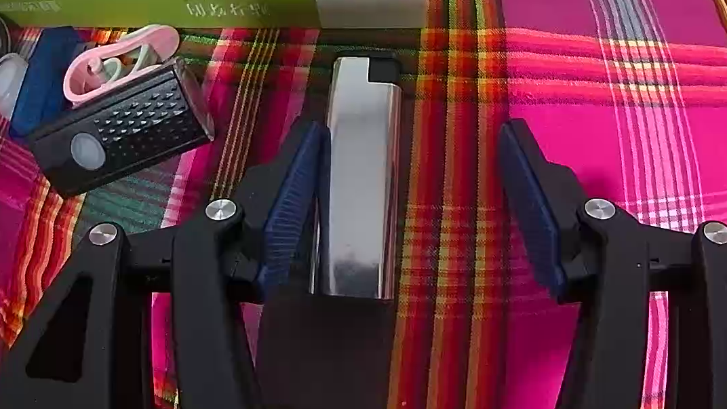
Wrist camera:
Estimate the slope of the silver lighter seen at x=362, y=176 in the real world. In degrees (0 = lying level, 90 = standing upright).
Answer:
4°.
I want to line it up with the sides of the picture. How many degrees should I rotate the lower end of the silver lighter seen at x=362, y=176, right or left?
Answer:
Turn it 2° right.
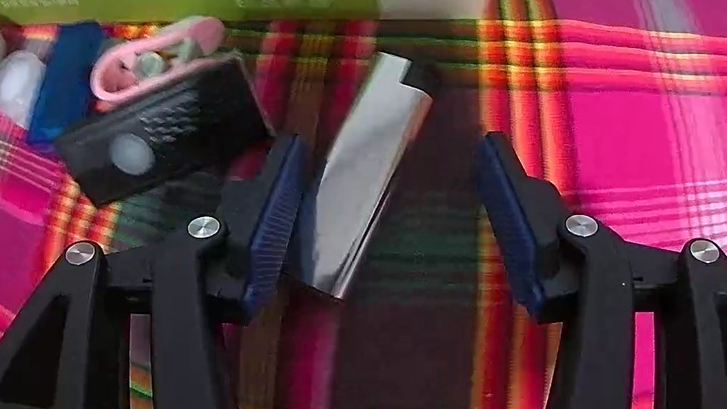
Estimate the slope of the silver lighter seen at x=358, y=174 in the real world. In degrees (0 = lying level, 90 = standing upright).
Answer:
3°.
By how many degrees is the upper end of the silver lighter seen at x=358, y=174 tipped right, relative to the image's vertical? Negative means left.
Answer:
24
